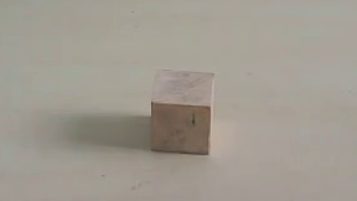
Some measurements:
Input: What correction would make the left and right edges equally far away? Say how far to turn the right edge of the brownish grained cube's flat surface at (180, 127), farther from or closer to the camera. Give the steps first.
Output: Normal (right, down, forward): (-0.10, 0.60, -0.79)
Result: Turn it farther from the camera by 7 degrees
